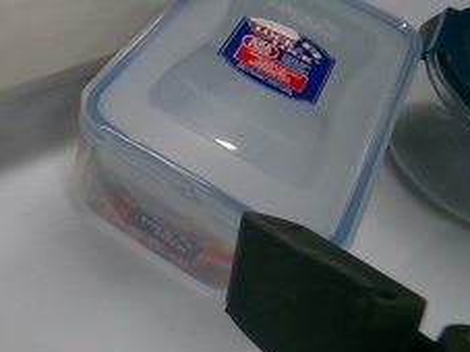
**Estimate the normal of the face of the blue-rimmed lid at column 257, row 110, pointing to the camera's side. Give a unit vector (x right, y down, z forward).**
x=0.45, y=-0.58, z=-0.68

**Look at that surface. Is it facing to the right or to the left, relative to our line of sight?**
to the right

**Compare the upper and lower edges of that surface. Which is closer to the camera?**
the lower edge

